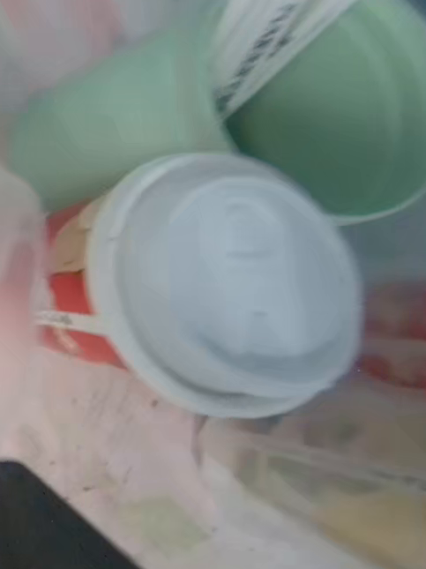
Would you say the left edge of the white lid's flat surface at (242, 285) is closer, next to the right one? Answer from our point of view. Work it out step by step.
Normal (right, down, forward): [0.66, -0.06, -0.75]
Result: Yes.

